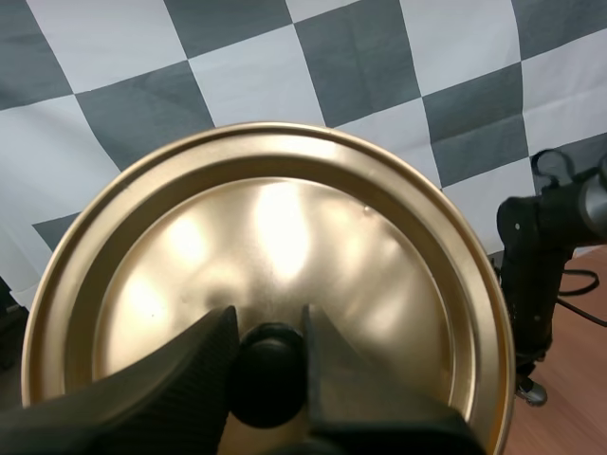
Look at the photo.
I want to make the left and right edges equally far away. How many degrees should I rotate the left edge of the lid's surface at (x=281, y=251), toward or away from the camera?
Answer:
Turn it toward the camera by 4°.
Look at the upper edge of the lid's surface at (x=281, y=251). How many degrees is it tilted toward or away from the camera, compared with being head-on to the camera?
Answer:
Away by 4°.
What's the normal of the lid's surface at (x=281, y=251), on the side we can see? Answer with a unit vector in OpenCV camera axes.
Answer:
x=-0.02, y=-0.13, z=-0.99
